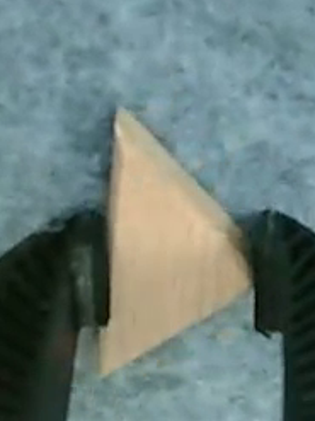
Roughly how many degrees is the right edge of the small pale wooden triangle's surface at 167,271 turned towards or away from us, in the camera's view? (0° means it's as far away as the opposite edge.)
3° towards us
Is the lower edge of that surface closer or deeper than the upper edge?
deeper
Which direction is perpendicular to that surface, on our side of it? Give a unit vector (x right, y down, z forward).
(-0.05, 0.53, -0.85)
